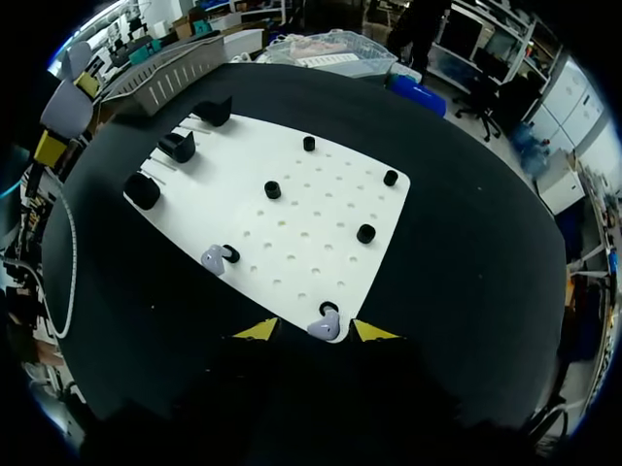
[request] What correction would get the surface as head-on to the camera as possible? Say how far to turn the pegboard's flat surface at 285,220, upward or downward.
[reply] Turn it 25° downward
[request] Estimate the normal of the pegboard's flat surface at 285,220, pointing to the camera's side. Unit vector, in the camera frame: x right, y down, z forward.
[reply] [-0.01, -0.36, -0.93]
